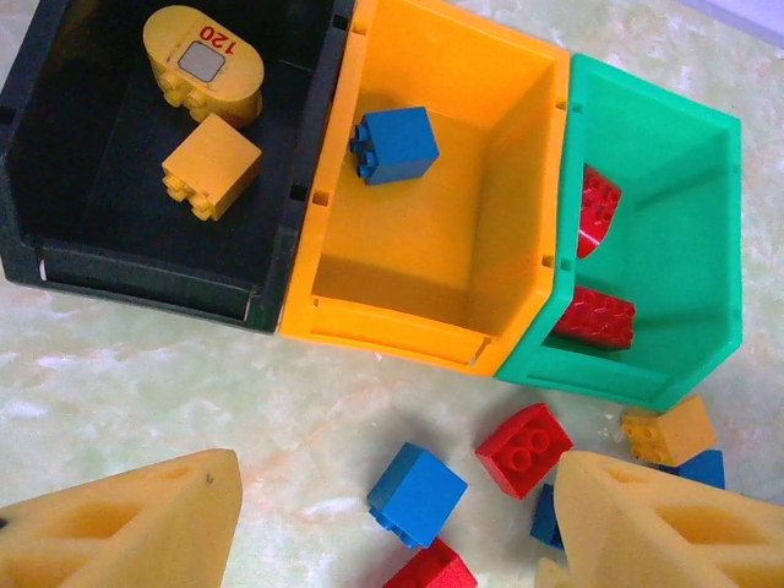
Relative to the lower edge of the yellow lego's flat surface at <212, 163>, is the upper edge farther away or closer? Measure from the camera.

farther away

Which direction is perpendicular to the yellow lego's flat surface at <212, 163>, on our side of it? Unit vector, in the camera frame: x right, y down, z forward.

x=0.30, y=-0.15, z=-0.94

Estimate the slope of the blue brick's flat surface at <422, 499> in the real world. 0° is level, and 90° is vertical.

1°

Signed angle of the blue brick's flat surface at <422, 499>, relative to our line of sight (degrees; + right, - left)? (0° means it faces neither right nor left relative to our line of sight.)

19

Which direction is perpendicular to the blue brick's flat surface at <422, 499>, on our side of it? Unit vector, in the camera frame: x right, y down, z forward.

x=0.27, y=-0.16, z=-0.95

